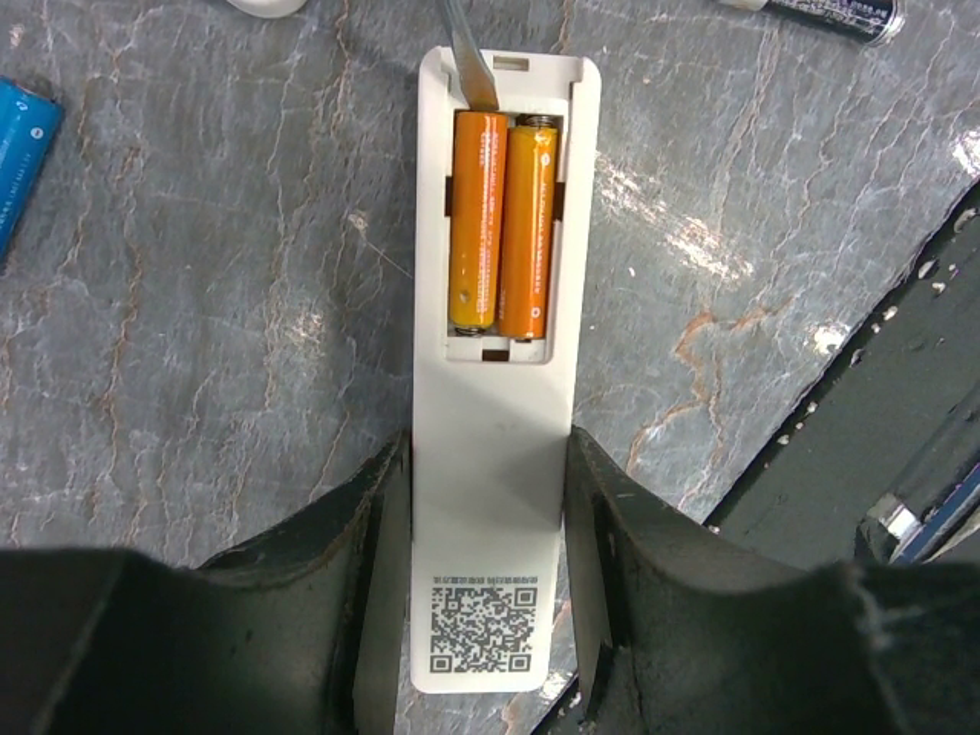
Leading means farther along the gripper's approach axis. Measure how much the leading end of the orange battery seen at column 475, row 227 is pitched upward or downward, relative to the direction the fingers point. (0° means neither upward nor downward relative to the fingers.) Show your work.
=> Ends: upper column 482, row 112; lower column 469, row 333
Axis, lower to upper (right, down, forward): x=0.07, y=-0.96, z=-0.27
Fingers: x=0.00, y=-0.76, z=0.65
Result: 56° upward.
